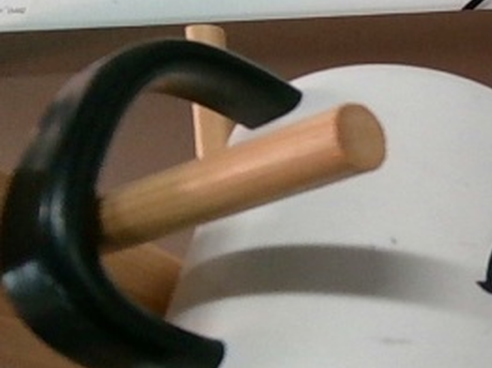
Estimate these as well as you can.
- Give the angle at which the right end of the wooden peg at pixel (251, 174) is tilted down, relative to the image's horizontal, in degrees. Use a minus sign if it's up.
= -20
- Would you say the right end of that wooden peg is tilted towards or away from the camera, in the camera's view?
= Towards.
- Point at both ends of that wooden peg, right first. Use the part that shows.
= (383, 126) and (96, 230)
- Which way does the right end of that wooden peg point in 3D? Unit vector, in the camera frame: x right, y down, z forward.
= x=0.64, y=-0.25, z=-0.73
